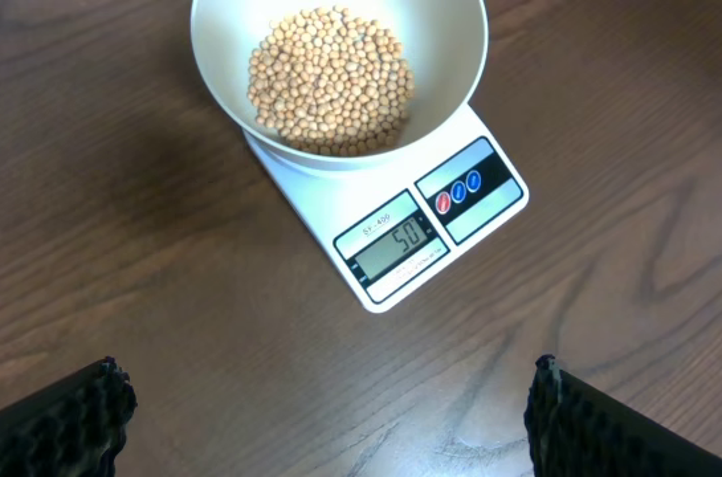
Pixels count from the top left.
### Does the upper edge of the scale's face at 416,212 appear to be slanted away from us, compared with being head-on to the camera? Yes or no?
Yes

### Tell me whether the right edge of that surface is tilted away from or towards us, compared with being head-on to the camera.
Away

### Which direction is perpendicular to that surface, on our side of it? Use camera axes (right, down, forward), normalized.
x=0.20, y=-0.10, z=-0.98

